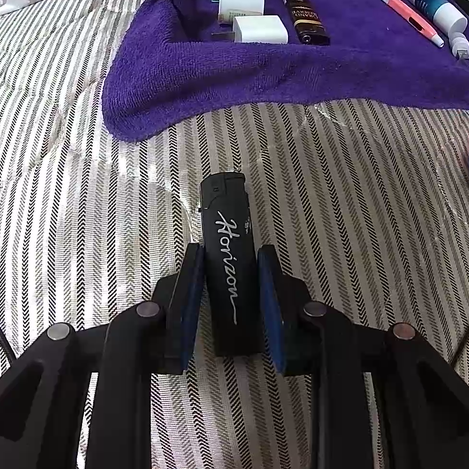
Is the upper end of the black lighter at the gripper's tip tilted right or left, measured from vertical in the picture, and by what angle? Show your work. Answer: Ends: upper (221, 172); lower (239, 357)
Result: 5 deg left
